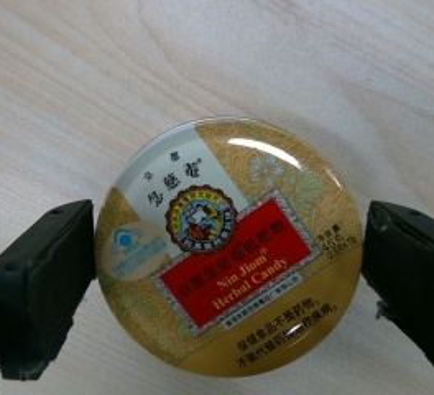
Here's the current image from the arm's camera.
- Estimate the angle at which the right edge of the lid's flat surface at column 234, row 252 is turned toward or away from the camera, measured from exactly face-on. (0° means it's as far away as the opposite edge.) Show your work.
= Normal (right, down, forward): [0.02, 0.15, -0.99]
Result: away from the camera by 4°
